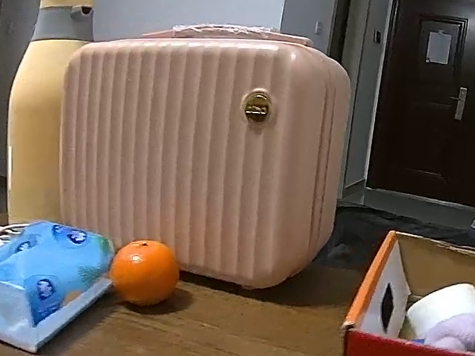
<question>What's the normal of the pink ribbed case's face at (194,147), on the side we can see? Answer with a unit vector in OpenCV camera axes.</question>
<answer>[-0.45, 0.14, -0.88]</answer>
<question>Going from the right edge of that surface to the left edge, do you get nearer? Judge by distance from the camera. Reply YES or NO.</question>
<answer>NO</answer>
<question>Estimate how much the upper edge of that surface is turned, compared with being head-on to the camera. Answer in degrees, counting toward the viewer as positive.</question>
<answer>6</answer>
